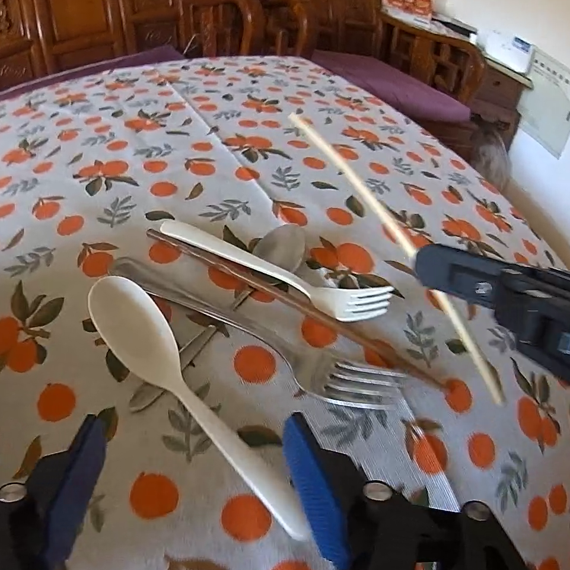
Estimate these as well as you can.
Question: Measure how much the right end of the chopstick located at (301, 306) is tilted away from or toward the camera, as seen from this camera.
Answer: 7° toward the camera

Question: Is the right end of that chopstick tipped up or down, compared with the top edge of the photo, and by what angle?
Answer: 28° down

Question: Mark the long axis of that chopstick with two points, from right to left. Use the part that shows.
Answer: (448, 391) and (147, 229)

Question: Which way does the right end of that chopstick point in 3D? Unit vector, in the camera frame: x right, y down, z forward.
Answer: [0.88, 0.45, -0.16]

